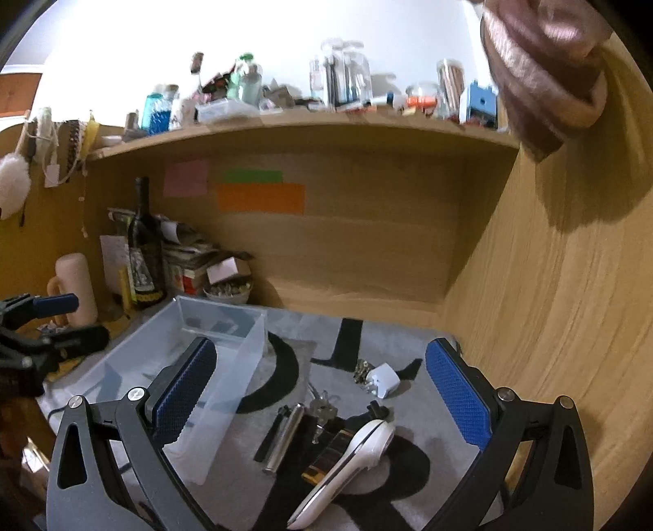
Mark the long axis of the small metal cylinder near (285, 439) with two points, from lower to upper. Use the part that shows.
(268, 473) and (301, 404)
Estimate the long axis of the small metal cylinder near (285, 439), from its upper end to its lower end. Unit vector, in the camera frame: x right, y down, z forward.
[-0.22, 0.25, -0.94]
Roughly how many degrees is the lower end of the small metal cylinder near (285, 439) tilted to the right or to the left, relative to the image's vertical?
26° to the left.
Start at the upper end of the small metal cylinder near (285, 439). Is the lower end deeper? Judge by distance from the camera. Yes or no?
No.
